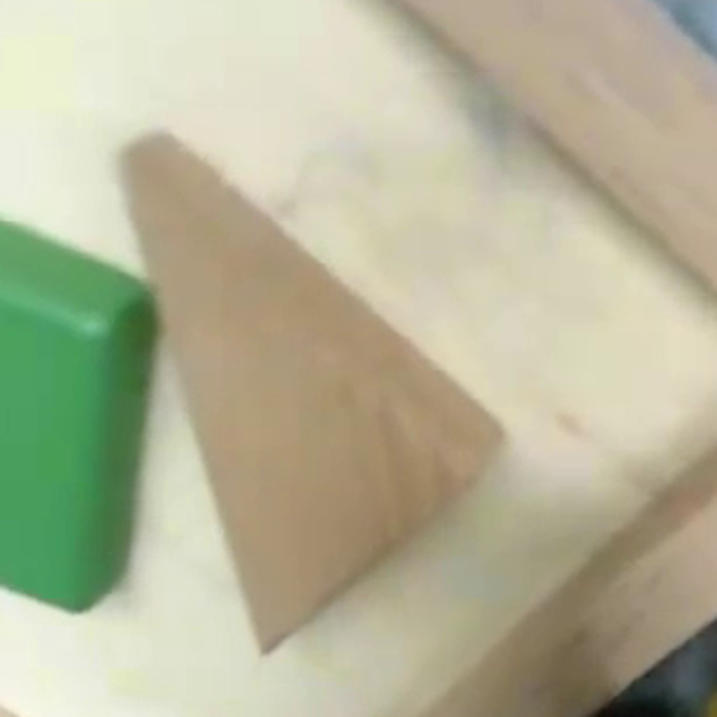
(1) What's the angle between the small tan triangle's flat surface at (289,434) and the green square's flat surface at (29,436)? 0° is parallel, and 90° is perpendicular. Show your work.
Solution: Normal (right, down, forward): x=-0.42, y=0.38, z=-0.82
Other normal: x=-0.31, y=0.46, z=-0.83
Result: 8°.
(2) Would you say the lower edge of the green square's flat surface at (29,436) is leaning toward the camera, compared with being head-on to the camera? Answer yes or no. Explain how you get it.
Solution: Normal (right, down, forward): x=-0.31, y=0.46, z=-0.83
Result: No.
